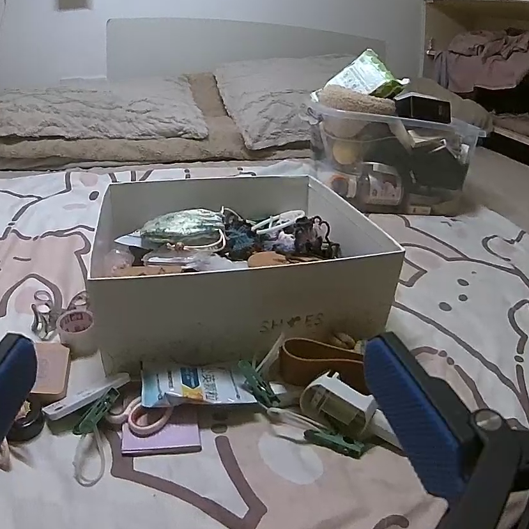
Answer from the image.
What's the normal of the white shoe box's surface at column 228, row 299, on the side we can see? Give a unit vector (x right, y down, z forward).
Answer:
(0.29, 0.48, -0.83)
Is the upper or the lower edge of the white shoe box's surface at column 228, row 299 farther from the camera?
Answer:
lower
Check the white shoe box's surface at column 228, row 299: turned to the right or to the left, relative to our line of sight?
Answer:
right
